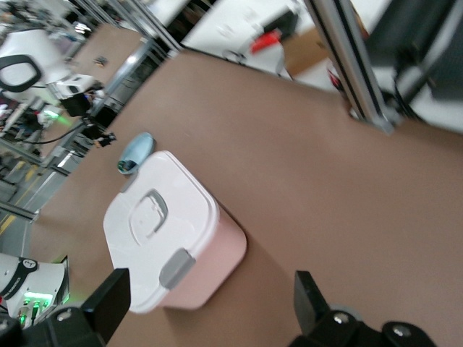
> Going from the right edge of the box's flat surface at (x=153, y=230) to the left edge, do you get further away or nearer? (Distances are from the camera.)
Further away
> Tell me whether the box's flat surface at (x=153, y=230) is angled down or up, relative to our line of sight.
Up
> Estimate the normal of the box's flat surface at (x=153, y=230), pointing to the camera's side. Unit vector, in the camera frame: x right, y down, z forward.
[-0.58, -0.48, -0.66]
